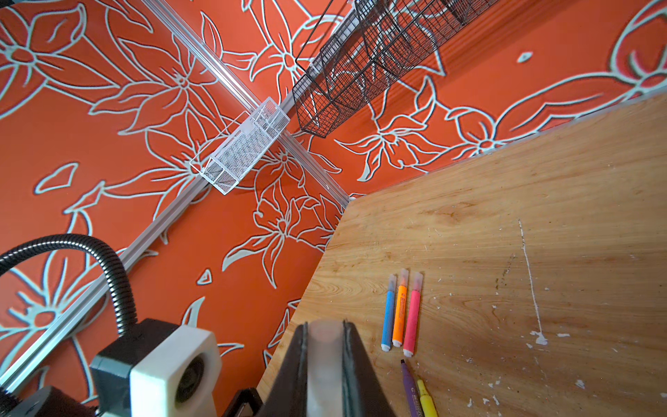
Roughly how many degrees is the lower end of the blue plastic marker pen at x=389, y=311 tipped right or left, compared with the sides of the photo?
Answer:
6° left.
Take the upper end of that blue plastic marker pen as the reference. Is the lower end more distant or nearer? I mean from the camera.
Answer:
Nearer.
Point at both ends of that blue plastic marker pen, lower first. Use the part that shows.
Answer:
x=385, y=351 and x=393, y=274
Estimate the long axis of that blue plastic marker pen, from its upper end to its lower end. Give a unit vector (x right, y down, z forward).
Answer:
(-0.28, 0.66, -0.70)
